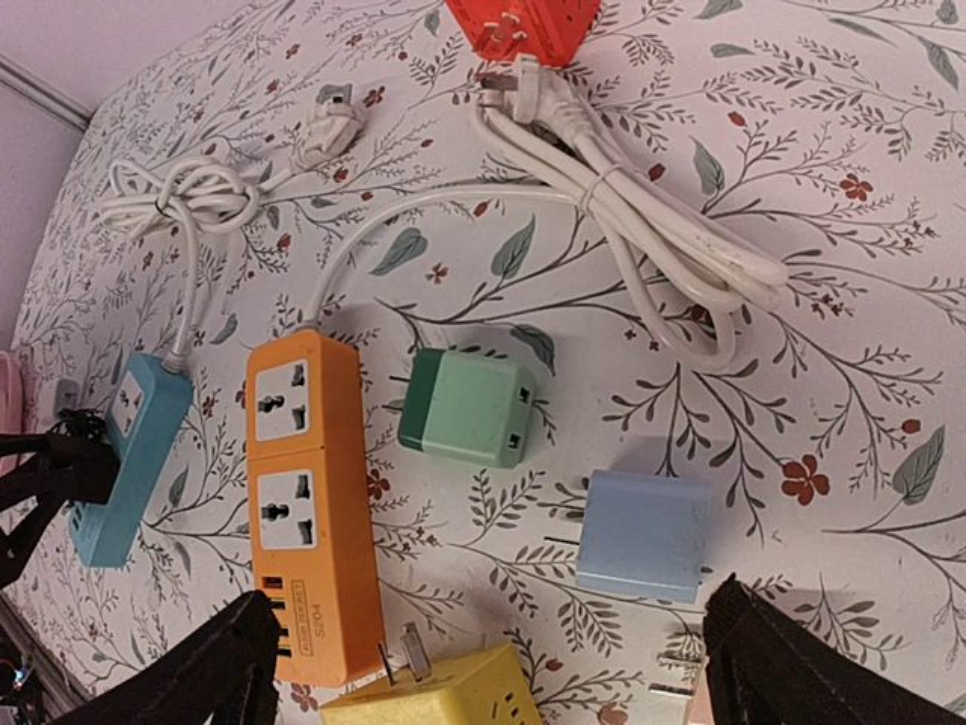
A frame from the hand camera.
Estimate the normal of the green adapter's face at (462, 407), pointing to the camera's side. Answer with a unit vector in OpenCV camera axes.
x=-0.35, y=-0.23, z=-0.91

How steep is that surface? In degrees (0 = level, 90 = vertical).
2°

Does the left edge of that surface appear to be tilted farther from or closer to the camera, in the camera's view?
farther

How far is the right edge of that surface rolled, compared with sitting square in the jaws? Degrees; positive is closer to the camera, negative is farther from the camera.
19

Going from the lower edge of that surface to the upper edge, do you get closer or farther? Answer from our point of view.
farther

